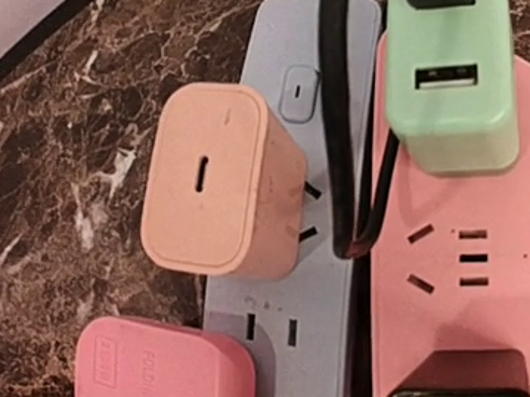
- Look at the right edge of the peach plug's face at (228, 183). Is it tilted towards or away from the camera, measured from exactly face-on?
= towards the camera
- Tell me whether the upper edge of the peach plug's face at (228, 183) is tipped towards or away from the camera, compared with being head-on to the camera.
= away from the camera
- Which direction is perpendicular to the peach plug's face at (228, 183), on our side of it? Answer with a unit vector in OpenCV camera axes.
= (-0.29, -0.18, -0.94)
